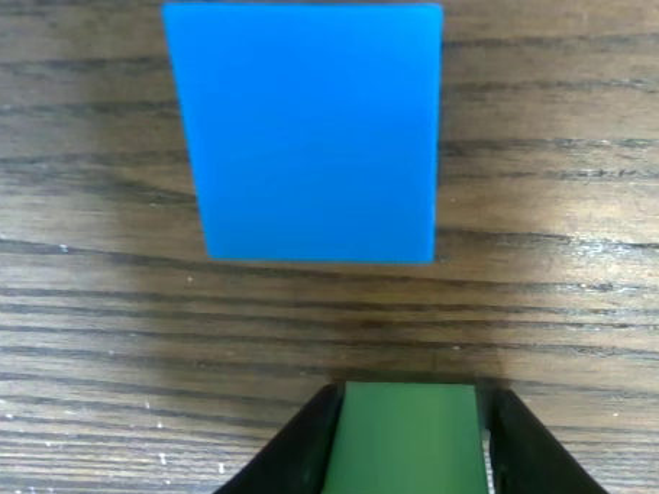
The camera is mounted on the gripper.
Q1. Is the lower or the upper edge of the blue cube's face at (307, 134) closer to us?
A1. Upper

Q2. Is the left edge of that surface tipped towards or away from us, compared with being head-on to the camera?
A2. Away

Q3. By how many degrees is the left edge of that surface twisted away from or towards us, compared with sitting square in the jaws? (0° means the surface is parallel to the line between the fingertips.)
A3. 1° away

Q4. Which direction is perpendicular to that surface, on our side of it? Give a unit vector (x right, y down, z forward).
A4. x=-0.19, y=0.42, z=-0.89

